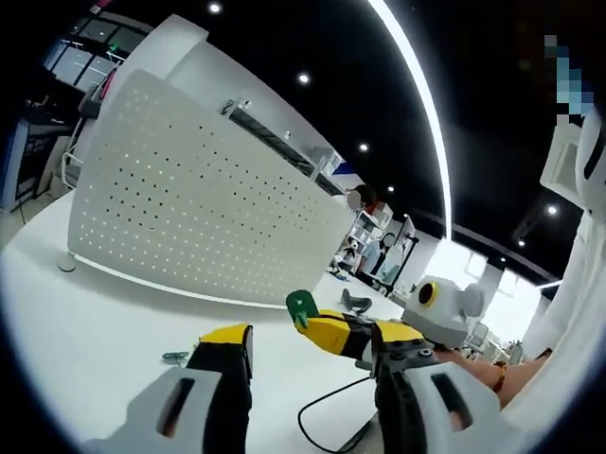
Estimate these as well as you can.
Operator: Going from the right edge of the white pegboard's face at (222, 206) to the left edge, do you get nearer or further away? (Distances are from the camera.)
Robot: nearer
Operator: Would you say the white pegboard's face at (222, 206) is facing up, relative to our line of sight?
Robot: no
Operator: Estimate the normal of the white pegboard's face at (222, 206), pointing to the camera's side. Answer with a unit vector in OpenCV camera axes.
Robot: (0.59, 0.35, -0.73)
